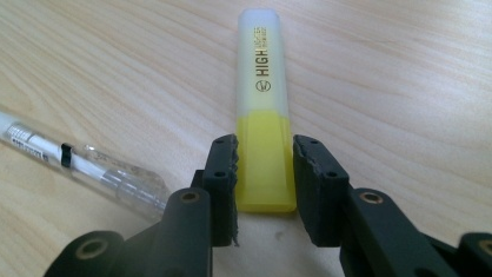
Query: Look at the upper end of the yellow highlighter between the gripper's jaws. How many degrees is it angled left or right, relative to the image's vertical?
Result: 2 degrees left
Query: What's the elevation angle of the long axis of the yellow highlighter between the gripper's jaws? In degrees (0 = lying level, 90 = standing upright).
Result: 3 degrees
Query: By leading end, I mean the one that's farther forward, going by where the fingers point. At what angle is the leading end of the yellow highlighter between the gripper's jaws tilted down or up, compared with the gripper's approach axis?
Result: 45 degrees up
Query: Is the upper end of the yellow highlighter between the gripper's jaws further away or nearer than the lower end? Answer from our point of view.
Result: Further away
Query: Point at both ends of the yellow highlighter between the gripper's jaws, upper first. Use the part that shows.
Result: [260, 8] and [266, 211]
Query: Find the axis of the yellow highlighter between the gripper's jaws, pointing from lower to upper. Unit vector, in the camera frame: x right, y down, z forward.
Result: x=0.01, y=-0.89, z=0.46
